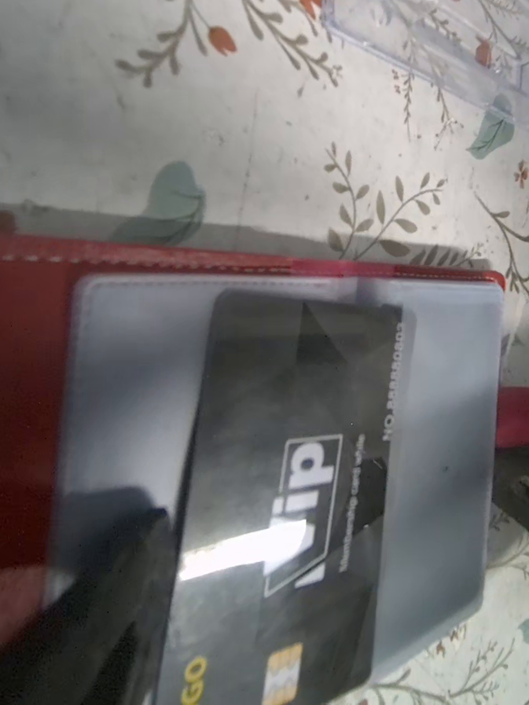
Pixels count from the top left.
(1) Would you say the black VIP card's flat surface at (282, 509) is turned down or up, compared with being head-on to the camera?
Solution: down
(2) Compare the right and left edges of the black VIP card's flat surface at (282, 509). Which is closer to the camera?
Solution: left
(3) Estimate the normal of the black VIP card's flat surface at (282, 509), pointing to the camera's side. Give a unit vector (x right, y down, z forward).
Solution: (0.52, 0.19, -0.84)
